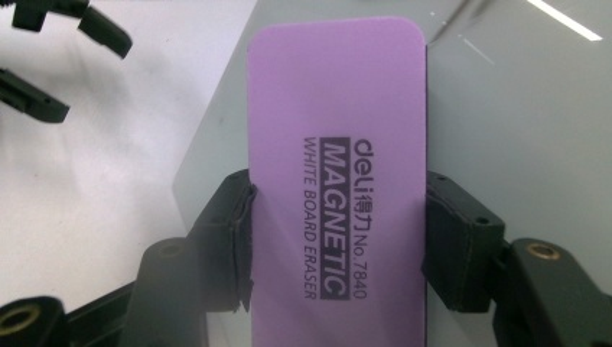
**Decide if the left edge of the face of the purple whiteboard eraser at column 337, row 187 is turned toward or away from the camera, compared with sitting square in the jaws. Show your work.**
Normal (right, down, forward): [-0.15, 0.02, -0.99]
Line between the fingertips: [1.00, 0.01, 0.01]
Result: away from the camera

